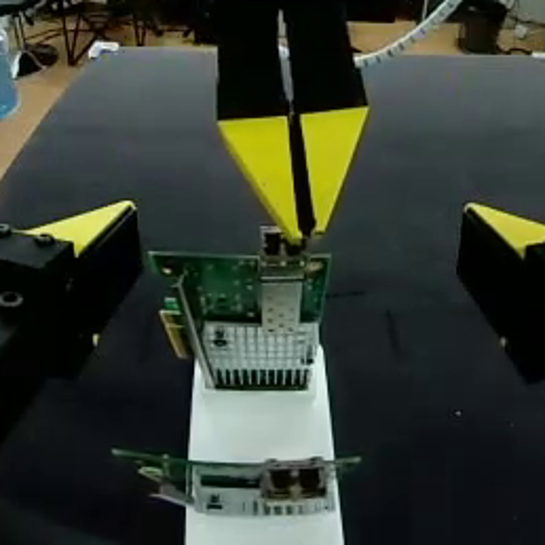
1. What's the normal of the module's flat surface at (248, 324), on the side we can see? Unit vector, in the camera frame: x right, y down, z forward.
x=-0.01, y=0.78, z=-0.63
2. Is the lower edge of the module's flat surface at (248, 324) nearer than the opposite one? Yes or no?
No
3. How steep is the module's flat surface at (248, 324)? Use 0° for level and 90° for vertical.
86 deg
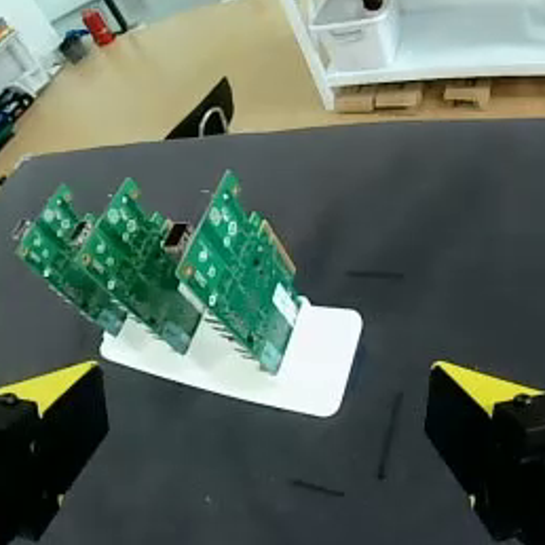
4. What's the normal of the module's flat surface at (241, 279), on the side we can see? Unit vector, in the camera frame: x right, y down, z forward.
x=0.88, y=0.08, z=-0.48
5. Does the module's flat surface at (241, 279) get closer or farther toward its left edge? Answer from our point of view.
Closer
